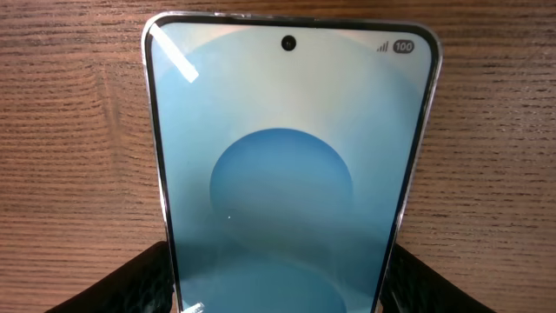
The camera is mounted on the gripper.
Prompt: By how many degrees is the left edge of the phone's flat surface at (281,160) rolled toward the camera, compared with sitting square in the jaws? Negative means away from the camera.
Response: -1

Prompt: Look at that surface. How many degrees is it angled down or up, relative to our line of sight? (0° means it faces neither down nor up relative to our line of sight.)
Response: Down by 21 degrees

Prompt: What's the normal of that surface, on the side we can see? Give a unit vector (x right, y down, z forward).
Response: [-0.03, 0.34, -0.94]

